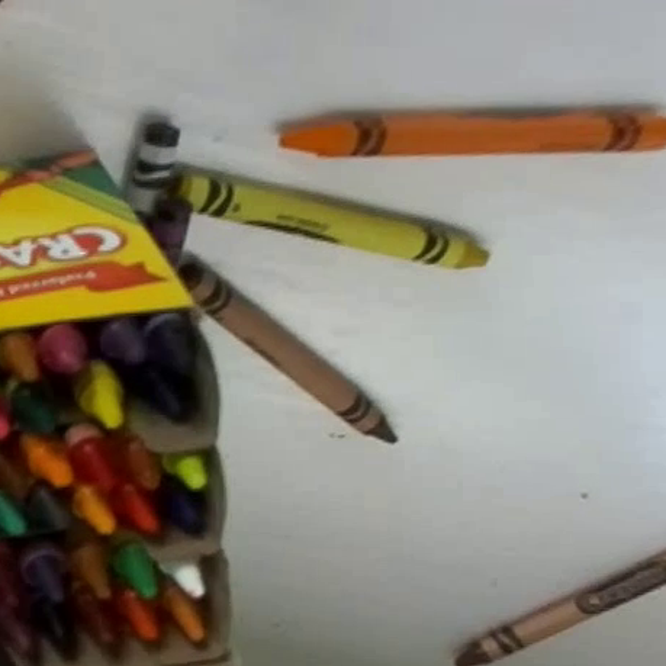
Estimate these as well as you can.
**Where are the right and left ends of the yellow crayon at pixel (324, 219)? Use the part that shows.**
(489, 257) and (175, 185)

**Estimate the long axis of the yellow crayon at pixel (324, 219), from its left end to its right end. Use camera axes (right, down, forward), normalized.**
[0.80, 0.23, 0.55]

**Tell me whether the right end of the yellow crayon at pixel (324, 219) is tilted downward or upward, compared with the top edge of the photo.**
downward

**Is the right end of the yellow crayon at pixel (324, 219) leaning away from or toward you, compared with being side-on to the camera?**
away from me

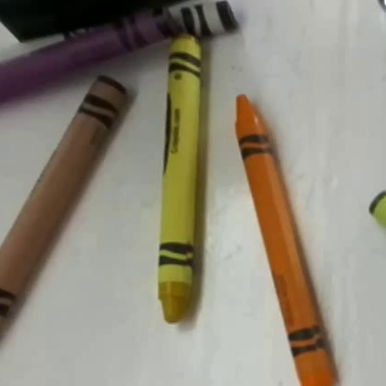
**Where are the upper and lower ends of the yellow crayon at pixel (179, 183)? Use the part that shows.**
(187, 35) and (171, 322)

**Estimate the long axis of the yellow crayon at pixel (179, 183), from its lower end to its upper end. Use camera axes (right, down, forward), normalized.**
[0.07, -0.90, 0.43]

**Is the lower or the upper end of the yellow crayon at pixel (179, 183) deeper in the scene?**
the upper end

